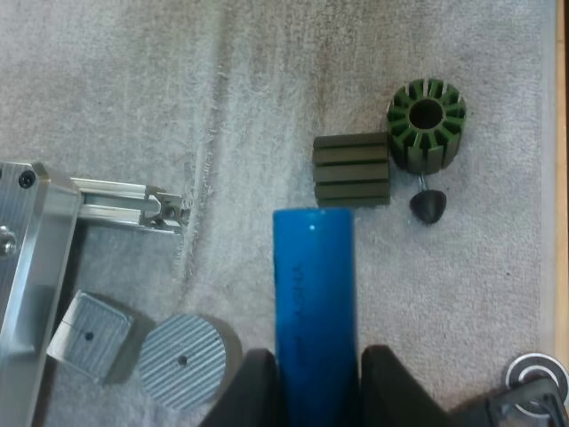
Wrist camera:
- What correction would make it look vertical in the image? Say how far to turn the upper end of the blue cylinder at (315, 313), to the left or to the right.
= Turn it 2° to the right.
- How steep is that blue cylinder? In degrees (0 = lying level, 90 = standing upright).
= 10°.
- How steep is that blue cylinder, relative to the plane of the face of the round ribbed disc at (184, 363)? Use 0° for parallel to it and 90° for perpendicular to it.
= 10°.
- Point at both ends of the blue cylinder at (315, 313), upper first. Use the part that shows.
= (311, 208) and (320, 426)
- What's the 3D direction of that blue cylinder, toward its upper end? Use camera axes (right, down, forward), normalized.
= [-0.04, -1.00, 0.07]
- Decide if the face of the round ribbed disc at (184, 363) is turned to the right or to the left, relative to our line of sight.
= To the left.
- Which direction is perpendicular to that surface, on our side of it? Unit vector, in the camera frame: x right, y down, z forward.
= [-0.22, -0.23, -0.95]
